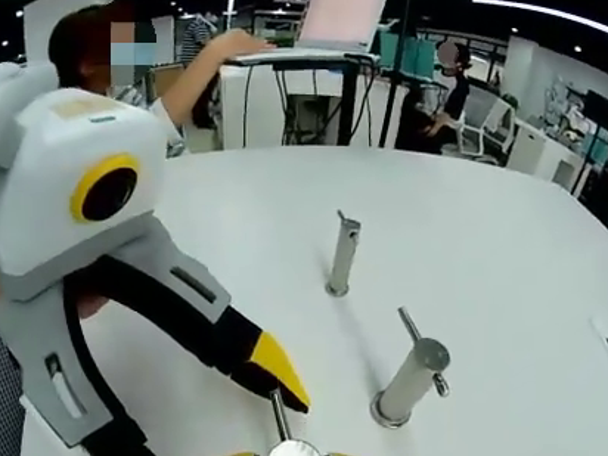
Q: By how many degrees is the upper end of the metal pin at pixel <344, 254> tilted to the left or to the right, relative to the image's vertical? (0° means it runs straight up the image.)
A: 12° to the right.
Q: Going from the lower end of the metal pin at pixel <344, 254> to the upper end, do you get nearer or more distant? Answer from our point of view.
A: Nearer.
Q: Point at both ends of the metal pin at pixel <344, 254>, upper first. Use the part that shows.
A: <353, 213> and <335, 296>
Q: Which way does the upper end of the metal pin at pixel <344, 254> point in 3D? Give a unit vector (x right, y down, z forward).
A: [0.09, -0.84, -0.53]
